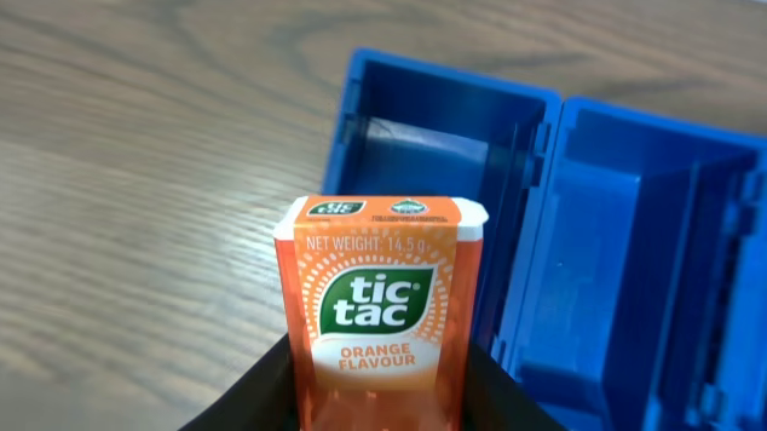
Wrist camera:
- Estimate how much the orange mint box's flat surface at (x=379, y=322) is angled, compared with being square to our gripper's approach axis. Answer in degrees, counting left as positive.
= -2
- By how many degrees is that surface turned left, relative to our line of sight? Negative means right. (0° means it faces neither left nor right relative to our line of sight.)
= 1
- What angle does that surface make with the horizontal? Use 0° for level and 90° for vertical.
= 18°
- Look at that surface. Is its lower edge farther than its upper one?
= yes
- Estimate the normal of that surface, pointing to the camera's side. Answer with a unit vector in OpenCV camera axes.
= x=-0.01, y=0.25, z=-0.97
